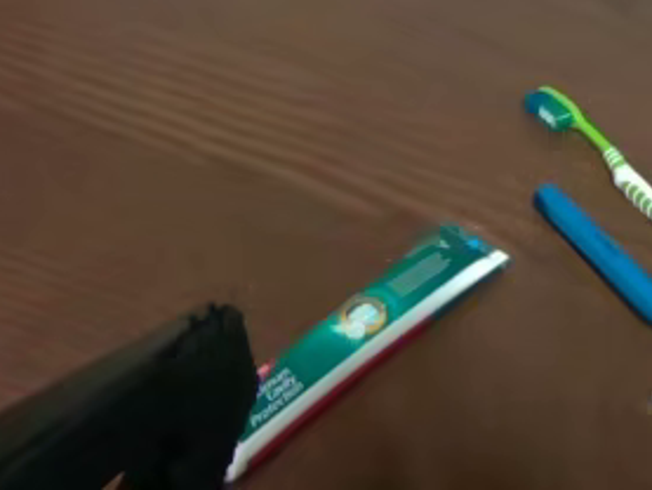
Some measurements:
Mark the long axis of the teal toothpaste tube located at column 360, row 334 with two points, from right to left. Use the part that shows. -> column 487, row 230 and column 211, row 458
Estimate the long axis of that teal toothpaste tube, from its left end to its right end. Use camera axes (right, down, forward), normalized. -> [0.70, -0.47, 0.54]
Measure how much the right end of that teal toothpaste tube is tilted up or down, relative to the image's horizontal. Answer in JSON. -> {"direction": "up", "degrees": 40}
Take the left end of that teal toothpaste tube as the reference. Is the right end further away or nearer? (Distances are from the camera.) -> further away
